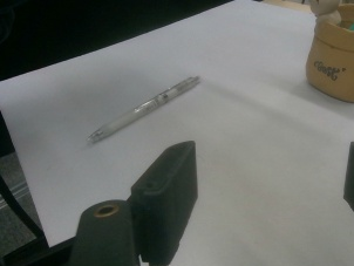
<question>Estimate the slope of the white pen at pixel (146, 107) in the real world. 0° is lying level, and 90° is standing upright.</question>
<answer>0 degrees</answer>
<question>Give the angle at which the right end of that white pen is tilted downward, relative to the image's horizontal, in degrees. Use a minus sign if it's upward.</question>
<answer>-30</answer>
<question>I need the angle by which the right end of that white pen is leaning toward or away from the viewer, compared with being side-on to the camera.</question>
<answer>away from the viewer by 17 degrees</answer>
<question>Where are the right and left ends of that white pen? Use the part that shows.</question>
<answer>(199, 78) and (87, 141)</answer>
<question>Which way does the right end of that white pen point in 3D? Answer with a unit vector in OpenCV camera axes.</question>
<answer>(0.78, -0.54, 0.31)</answer>
